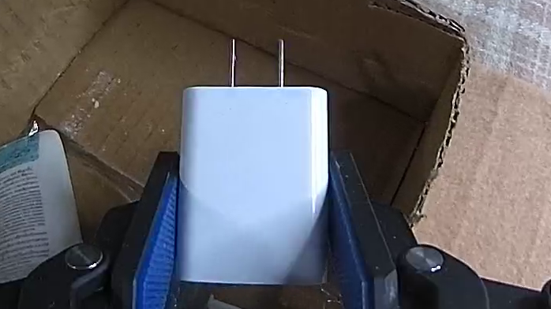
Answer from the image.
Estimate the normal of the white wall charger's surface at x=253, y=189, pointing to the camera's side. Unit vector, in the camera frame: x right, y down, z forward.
(0.01, -0.08, -1.00)
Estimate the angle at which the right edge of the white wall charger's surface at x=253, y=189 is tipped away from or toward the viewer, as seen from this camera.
Toward the viewer by 2 deg
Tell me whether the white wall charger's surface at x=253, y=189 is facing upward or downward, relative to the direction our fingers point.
Upward
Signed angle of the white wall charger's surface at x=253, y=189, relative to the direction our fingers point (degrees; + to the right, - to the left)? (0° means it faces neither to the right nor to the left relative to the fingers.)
-3
